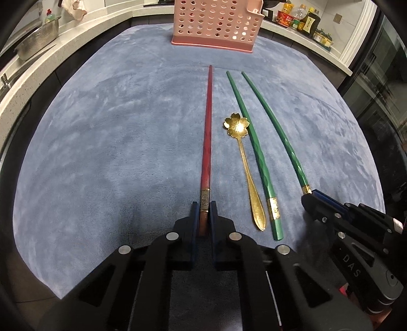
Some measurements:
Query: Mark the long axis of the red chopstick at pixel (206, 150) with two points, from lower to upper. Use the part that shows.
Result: (202, 236) and (210, 65)
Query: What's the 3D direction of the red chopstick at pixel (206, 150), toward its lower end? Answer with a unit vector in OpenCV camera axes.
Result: [-0.05, 0.90, -0.43]
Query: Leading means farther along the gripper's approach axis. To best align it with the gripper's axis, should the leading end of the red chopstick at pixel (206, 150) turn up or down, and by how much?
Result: Turn it down by 49 degrees
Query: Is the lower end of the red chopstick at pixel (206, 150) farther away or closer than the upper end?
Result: Closer
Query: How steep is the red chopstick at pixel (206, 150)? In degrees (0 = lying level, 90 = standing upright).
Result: 0 degrees
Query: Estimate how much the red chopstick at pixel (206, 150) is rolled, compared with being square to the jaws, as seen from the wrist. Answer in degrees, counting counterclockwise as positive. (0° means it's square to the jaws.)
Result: -4
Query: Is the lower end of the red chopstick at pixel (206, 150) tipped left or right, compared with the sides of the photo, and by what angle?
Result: Left by 3 degrees
